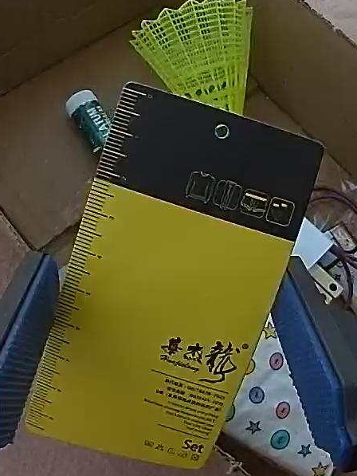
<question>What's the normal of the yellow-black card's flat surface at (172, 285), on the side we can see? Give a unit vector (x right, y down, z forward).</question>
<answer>x=-0.04, y=0.16, z=-0.99</answer>
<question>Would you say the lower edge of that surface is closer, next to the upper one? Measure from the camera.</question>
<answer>no</answer>
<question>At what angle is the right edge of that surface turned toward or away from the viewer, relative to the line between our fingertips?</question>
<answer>toward by 4°</answer>
